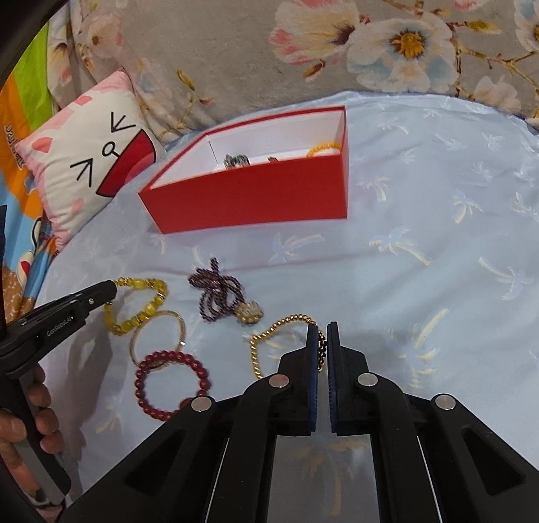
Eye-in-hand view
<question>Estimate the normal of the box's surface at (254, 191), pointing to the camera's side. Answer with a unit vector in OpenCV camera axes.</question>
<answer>[-0.22, 0.75, -0.62]</answer>
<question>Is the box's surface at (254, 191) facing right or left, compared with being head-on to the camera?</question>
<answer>Left</answer>
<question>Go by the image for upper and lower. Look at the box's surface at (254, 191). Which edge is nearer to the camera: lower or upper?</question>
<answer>The upper edge</answer>
